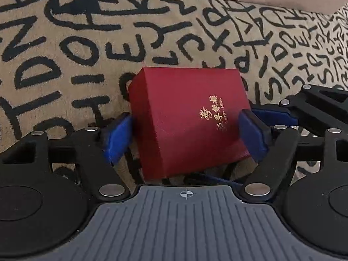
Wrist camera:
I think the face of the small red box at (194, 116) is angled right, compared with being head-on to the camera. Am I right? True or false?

true

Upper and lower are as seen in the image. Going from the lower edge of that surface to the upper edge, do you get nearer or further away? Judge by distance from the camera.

further away

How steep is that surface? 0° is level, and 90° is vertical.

4°

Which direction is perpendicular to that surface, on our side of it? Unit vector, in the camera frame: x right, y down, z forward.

(0.43, -0.20, -0.88)

